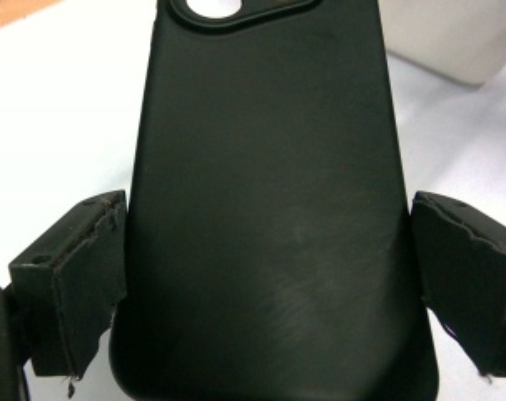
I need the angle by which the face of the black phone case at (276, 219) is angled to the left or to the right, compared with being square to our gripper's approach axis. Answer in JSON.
{"direction": "left", "degrees": 5}
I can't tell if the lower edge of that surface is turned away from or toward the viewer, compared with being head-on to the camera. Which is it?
Toward.
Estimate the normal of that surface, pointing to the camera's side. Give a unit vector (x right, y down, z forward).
(-0.02, -0.33, -0.94)
